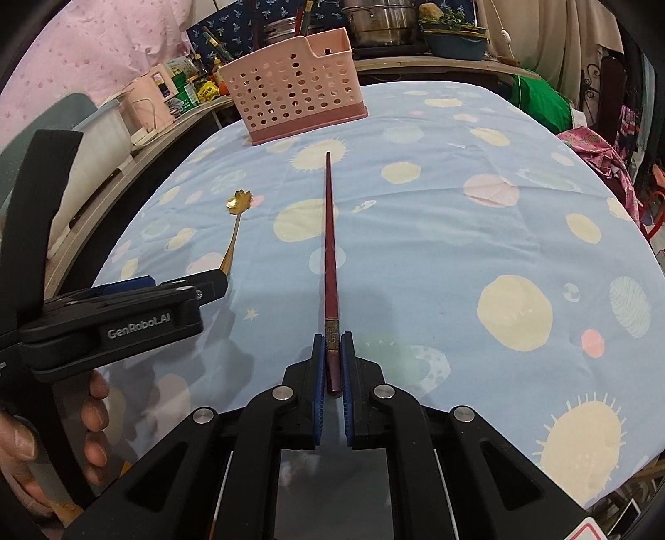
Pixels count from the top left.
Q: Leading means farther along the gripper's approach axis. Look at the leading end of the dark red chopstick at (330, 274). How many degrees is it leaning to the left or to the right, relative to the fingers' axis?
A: 2 deg left
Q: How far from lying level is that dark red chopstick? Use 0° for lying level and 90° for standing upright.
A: 2 deg
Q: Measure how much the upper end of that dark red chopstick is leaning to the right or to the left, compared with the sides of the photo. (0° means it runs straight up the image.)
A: 2 deg left
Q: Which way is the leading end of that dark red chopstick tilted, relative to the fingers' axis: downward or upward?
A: Up
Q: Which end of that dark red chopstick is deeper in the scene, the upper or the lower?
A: Upper
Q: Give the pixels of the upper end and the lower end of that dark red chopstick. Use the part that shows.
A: (327, 151) and (334, 397)
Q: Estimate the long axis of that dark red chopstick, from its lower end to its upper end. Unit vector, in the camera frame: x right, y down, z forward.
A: x=-0.03, y=-0.75, z=0.66
